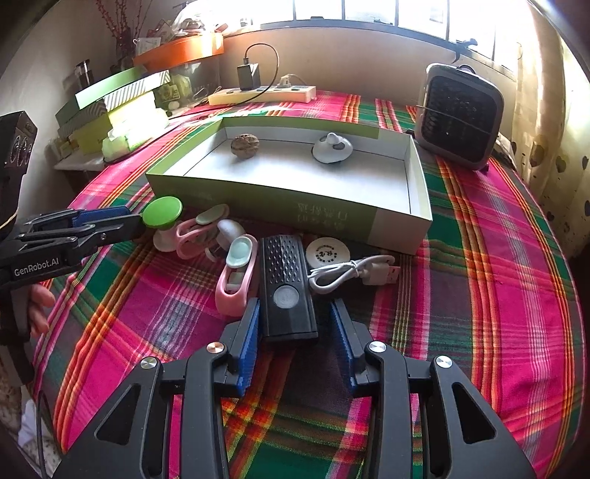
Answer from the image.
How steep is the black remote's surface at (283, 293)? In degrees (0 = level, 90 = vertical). 4°.
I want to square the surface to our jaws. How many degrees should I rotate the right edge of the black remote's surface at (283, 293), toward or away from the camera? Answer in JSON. {"turn": "away", "degrees": 5}
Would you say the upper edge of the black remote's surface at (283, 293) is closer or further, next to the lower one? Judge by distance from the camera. Further.
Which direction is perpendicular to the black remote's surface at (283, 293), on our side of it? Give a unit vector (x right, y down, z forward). (-0.08, -0.69, -0.72)
